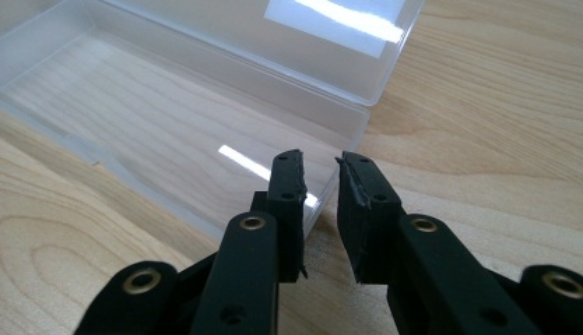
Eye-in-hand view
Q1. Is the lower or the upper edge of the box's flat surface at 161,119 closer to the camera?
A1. Lower.

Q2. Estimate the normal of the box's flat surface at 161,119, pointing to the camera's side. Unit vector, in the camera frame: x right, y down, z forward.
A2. x=-0.01, y=-0.49, z=-0.87

